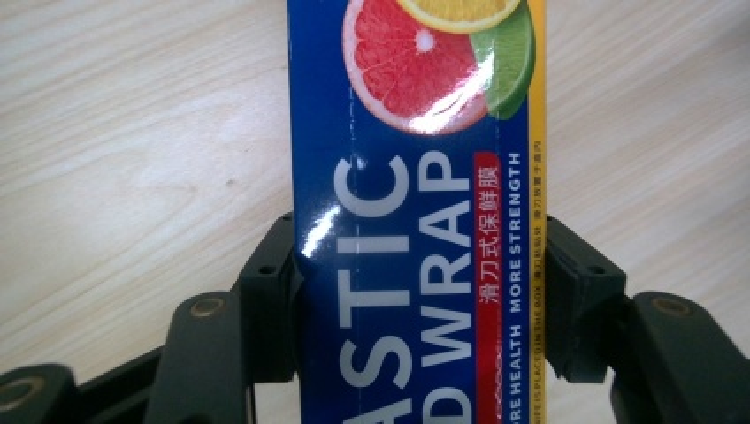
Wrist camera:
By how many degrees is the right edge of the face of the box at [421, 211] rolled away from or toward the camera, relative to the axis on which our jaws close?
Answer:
Away by 3 degrees.
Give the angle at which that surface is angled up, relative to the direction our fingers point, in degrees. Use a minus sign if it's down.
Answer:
17
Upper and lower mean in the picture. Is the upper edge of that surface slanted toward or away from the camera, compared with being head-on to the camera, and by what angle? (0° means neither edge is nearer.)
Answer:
Toward by 1 degree.
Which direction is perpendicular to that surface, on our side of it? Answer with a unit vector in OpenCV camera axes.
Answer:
(0.04, 0.01, -1.00)
